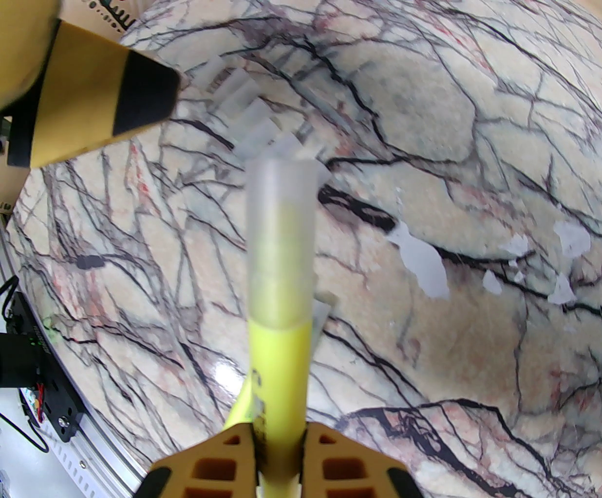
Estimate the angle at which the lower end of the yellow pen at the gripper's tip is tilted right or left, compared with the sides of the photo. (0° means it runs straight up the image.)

0°

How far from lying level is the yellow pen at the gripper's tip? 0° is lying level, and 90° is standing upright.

25°

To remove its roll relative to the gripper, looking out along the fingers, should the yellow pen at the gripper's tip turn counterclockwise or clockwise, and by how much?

Turn it counterclockwise by 1°

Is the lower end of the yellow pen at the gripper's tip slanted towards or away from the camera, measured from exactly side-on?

Away

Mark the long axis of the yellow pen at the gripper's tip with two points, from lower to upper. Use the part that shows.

(280, 497) and (281, 158)

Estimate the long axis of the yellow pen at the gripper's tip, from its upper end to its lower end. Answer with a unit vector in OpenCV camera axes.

(-0.02, 0.97, 0.23)

